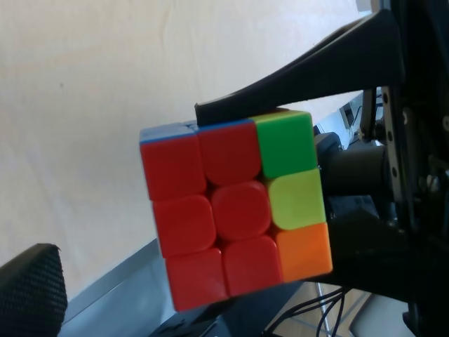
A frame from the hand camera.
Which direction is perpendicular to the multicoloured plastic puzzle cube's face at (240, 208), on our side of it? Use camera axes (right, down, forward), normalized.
(0.12, 0.15, -0.98)
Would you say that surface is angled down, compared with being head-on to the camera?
Yep
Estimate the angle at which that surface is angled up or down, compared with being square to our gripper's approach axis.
Up by 14°
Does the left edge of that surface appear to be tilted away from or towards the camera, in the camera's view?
Towards the camera
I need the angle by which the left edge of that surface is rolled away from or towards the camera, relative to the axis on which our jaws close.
Towards the camera by 7°
